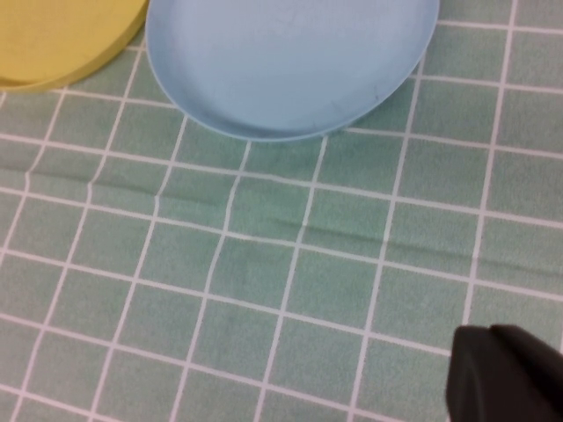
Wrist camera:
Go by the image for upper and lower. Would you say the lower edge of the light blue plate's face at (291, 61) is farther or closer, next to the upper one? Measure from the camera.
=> Closer.
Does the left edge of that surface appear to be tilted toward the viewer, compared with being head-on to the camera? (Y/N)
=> N
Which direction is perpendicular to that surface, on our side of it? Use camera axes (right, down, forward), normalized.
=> x=-0.19, y=-0.29, z=-0.94
